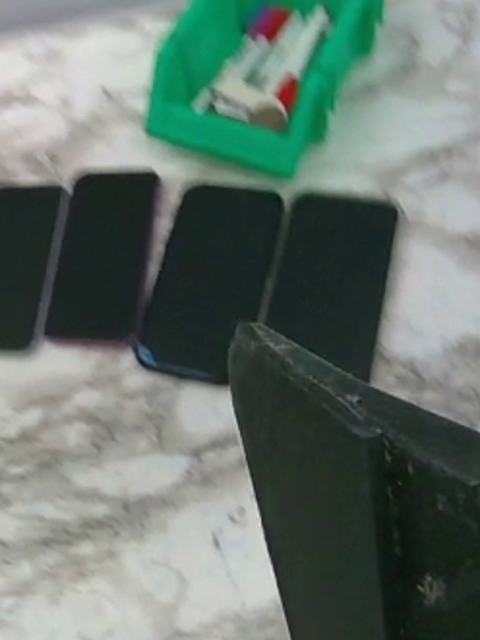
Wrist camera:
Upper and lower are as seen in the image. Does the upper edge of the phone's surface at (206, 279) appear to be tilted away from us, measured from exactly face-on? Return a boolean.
True
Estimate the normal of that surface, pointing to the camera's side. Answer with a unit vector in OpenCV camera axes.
(-0.08, -0.42, -0.90)
